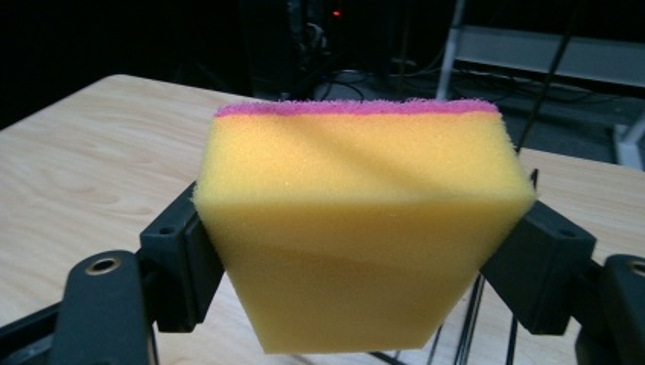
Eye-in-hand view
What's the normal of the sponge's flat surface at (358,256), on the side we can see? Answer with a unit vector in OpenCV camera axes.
x=0.03, y=0.73, z=-0.68
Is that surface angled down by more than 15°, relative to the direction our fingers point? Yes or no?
yes
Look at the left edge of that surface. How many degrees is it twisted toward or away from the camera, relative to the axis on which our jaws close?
toward by 2°
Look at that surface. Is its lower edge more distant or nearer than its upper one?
more distant
